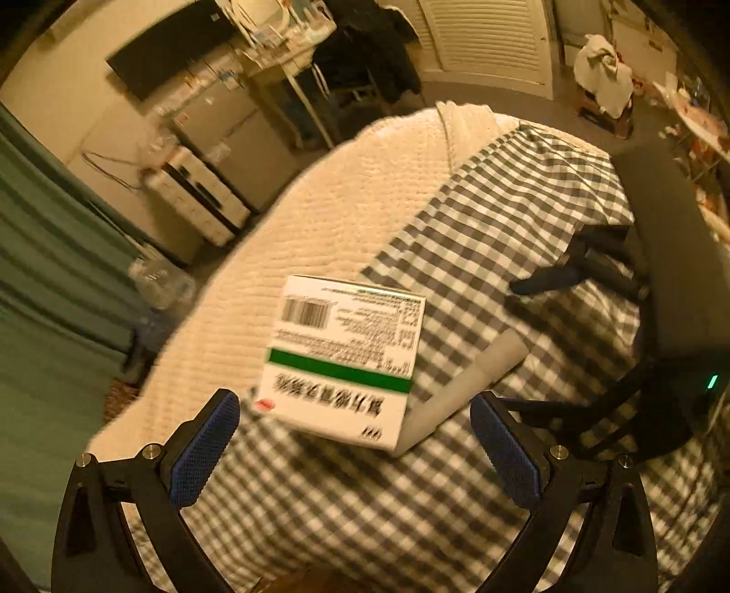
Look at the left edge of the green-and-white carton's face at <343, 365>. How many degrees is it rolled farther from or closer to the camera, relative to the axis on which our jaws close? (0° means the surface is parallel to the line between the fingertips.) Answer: 7 degrees farther from the camera
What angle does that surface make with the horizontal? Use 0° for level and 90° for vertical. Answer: 17 degrees
